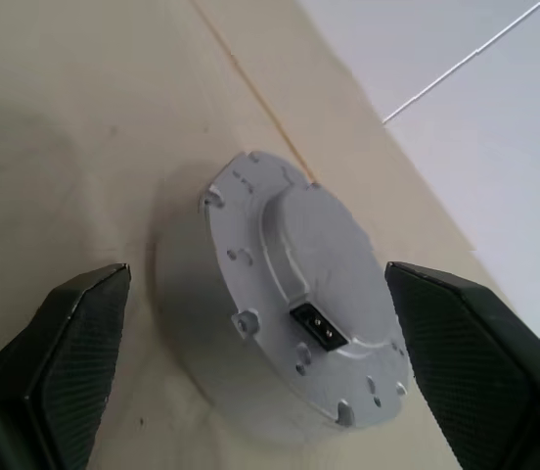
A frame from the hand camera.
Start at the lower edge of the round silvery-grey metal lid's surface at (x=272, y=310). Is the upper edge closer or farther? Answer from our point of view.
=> Farther
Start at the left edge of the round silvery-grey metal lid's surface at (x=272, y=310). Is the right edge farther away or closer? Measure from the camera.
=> Farther away
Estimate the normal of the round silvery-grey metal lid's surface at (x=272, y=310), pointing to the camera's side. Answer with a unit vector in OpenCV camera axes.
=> (0.68, -0.50, -0.53)
